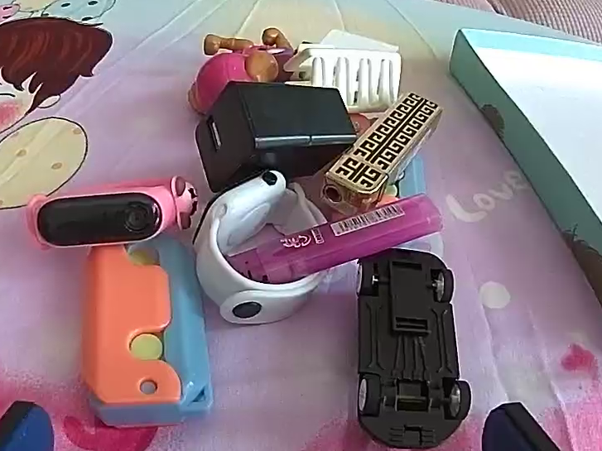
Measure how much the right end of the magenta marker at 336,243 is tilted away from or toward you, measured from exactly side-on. 6° away from me
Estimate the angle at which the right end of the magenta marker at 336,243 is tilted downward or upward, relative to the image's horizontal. 19° upward
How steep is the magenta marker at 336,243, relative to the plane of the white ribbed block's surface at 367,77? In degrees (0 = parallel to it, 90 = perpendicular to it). 16°
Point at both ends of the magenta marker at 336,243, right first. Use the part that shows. 438,208 and 234,278
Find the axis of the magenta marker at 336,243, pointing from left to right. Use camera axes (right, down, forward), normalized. (0.95, -0.32, 0.05)
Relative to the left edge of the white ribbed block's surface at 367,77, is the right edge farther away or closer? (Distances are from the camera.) Farther away
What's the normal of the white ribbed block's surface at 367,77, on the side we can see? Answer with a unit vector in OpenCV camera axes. (0.44, 0.30, -0.85)
